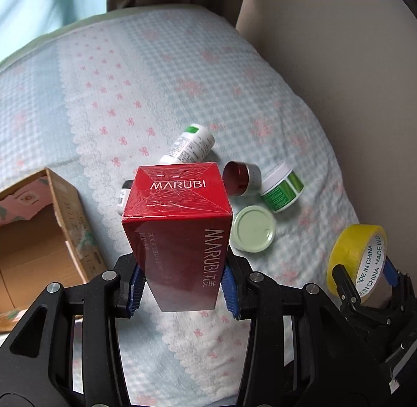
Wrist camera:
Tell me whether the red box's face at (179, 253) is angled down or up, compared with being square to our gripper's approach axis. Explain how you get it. Normal (right, down, forward): (0.11, 0.64, -0.76)
Fingers: (-0.13, -0.32, 0.94)
Result: down
